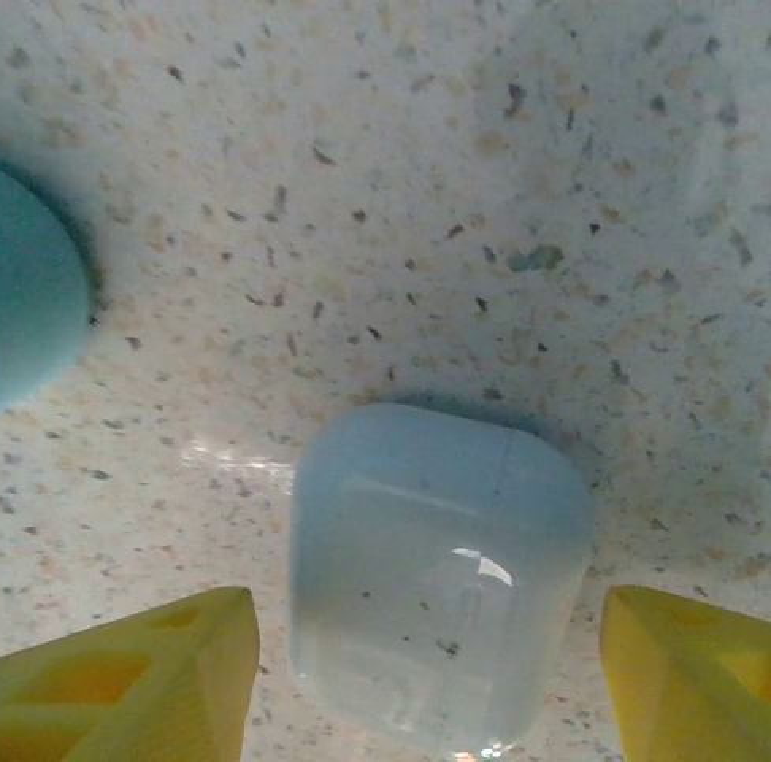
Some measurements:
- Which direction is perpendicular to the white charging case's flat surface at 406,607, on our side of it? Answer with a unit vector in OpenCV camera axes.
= (-0.33, 0.34, -0.88)
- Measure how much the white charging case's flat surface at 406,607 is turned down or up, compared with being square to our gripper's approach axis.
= Up by 5°.
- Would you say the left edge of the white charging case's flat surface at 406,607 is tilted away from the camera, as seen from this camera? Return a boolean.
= True
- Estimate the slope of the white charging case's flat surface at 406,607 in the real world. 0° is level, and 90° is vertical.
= 3°.
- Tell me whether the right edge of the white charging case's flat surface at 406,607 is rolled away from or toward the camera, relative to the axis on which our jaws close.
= Toward.
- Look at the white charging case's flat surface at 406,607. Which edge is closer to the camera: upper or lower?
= Upper.
